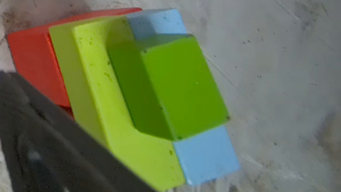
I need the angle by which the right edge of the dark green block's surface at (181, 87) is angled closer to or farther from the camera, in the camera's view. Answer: farther by 51°
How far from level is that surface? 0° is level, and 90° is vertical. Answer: 1°
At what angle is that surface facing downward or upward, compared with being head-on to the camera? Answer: up by 3°
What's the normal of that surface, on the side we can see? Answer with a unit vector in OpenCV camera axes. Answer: [0.77, -0.01, -0.64]
